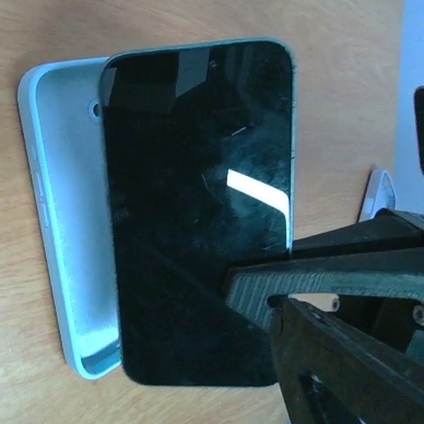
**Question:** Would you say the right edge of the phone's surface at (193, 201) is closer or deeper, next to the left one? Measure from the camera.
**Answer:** Deeper

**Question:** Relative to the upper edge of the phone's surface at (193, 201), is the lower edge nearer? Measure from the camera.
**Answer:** No

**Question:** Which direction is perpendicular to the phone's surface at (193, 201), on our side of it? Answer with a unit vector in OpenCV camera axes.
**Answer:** x=0.17, y=0.33, z=-0.93

